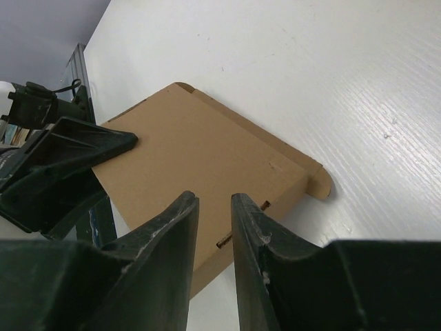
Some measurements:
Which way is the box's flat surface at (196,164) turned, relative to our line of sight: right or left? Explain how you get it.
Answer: Normal (right, down, forward): (-0.16, -0.62, -0.77)
Result: Left
